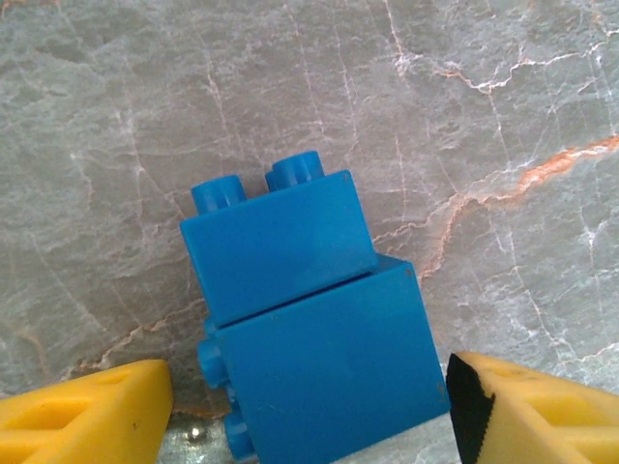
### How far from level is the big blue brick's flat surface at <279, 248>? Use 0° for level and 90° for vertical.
1°.

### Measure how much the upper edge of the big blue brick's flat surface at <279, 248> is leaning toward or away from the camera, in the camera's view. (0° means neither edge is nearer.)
6° toward.

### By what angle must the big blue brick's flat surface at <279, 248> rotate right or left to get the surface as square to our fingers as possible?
Turn it 12° left.

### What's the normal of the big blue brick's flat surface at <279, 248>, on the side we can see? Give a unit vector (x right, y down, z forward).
x=0.19, y=0.06, z=-0.98

